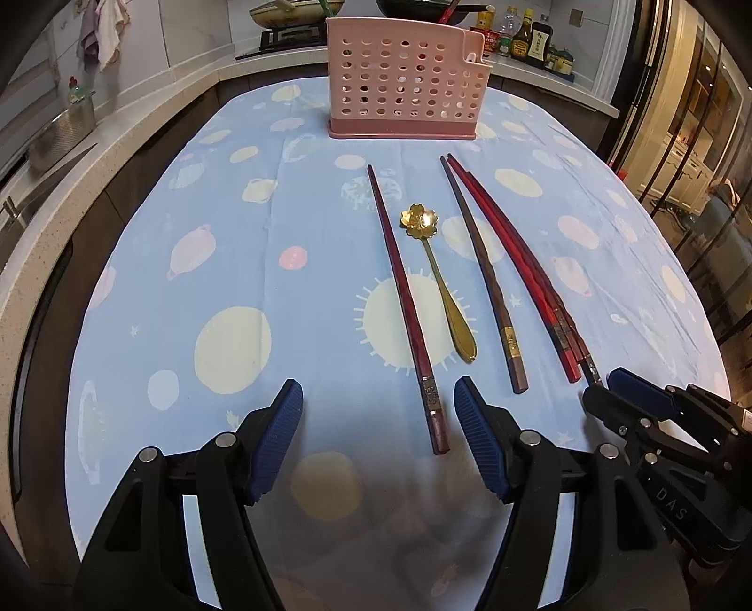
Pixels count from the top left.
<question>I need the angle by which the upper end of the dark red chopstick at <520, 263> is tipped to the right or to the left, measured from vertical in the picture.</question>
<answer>30 degrees to the left.</answer>
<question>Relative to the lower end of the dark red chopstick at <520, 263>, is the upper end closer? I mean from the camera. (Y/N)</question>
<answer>N</answer>
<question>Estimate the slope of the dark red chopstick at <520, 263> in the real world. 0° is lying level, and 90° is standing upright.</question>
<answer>0 degrees.</answer>
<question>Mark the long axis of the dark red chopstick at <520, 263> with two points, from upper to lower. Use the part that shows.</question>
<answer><447, 155> and <576, 381></answer>
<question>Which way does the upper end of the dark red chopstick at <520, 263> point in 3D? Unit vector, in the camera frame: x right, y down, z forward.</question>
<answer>x=-0.19, y=-0.83, z=0.52</answer>
